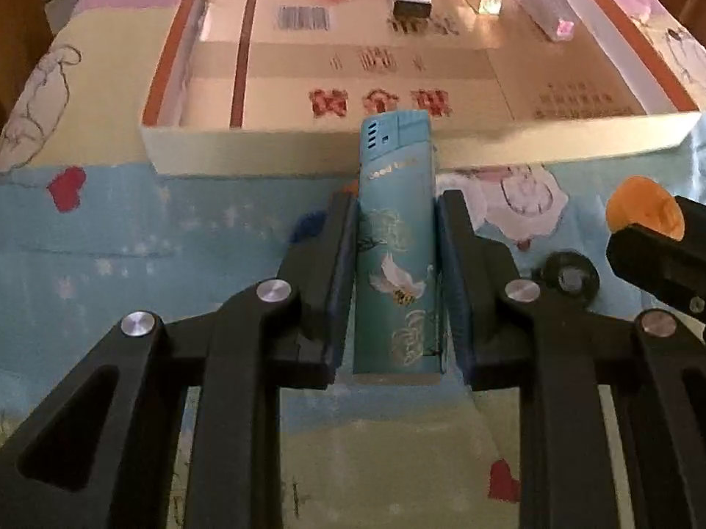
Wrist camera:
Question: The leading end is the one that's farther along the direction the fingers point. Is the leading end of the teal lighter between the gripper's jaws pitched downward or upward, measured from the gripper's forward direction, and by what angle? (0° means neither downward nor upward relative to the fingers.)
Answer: 39° upward.

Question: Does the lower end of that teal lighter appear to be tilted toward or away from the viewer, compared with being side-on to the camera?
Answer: Toward the viewer.

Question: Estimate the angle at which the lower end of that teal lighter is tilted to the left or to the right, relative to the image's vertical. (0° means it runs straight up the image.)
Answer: 0°.

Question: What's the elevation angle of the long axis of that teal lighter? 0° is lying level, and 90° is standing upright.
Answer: 10°.

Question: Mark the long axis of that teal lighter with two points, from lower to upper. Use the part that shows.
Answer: <397, 375> and <395, 111>

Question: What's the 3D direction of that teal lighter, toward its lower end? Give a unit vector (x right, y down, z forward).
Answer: (-0.03, 0.97, -0.23)

